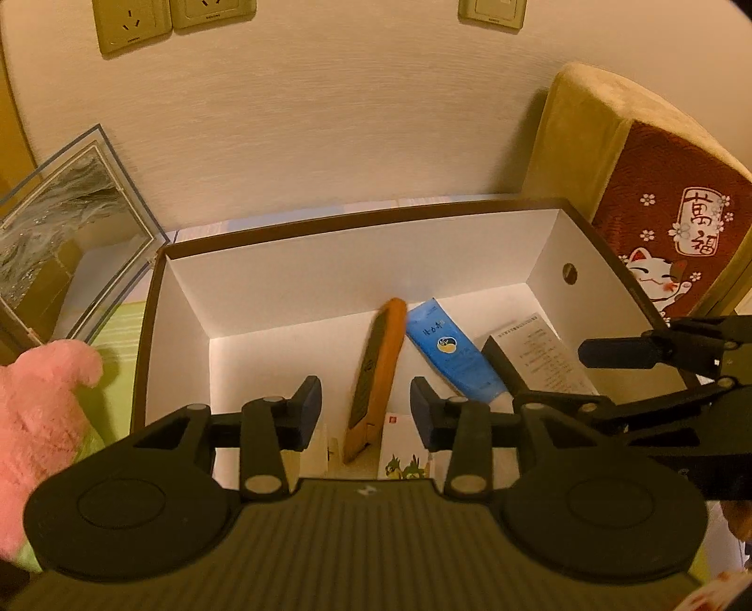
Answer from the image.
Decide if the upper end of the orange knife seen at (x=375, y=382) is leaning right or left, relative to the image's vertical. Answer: Right.
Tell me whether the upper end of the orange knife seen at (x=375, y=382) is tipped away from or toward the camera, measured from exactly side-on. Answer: Away.
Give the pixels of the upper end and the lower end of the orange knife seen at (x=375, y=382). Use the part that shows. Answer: (x=396, y=297) and (x=353, y=466)
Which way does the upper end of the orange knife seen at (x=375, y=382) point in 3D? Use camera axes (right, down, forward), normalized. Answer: (0.22, -0.80, 0.56)
